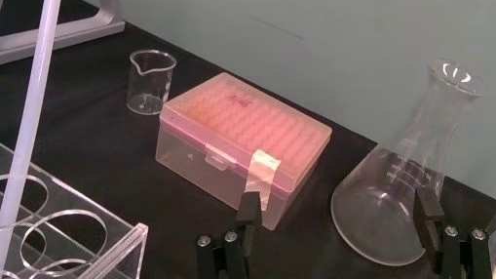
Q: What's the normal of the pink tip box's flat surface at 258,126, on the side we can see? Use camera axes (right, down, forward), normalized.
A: [0.23, -0.74, -0.63]
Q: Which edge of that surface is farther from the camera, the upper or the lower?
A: upper
